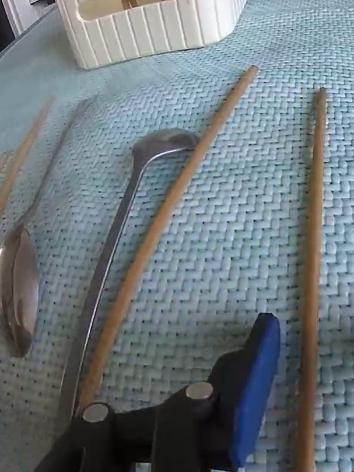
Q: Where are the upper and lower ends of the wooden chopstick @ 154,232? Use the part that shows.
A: 256,66 and 83,411
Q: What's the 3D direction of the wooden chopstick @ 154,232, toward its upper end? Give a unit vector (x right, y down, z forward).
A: (0.41, -0.82, 0.41)
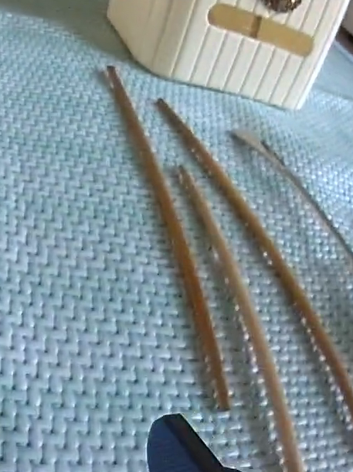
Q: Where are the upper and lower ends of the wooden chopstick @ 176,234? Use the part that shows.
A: 107,66 and 224,410
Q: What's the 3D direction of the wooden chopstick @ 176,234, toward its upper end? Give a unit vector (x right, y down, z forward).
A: (-0.25, -0.73, 0.63)
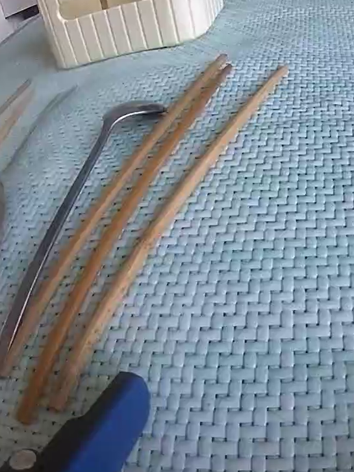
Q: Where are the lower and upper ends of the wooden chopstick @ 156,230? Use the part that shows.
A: 50,408 and 285,66
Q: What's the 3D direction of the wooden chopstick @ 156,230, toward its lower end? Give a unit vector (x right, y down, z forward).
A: (-0.48, 0.73, -0.49)
